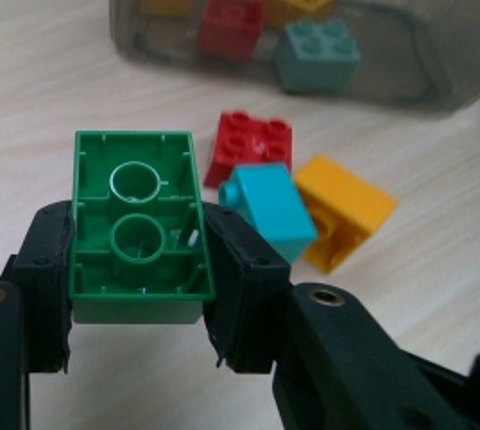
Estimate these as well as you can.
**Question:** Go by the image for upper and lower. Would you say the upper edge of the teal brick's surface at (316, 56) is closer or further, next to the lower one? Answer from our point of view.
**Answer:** closer

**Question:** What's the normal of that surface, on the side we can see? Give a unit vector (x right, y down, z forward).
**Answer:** x=-0.11, y=0.85, z=-0.51

